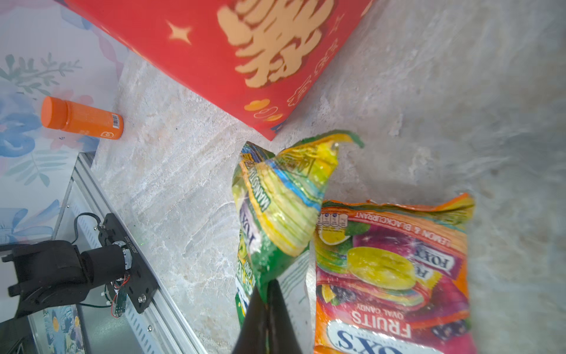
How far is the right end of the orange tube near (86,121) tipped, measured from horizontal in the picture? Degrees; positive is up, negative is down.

-13

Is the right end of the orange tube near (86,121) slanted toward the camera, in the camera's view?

no

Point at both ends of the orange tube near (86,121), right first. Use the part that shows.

(123,130) and (41,110)

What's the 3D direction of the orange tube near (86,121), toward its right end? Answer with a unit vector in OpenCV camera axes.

(0.41, 0.06, 0.91)

